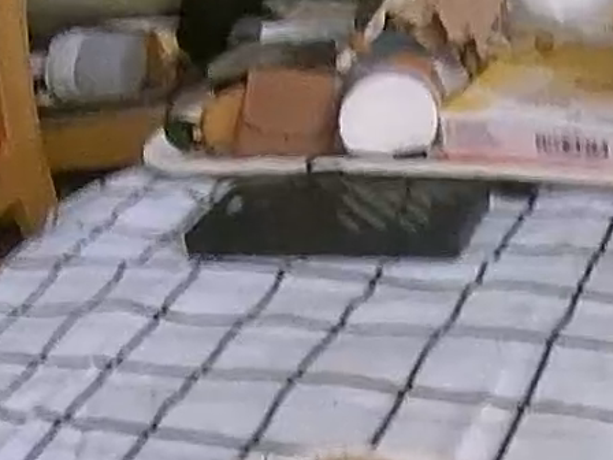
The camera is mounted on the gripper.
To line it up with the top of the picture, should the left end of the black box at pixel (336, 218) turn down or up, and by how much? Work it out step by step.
Ends: left (184, 222); right (490, 220)
Result: 0°
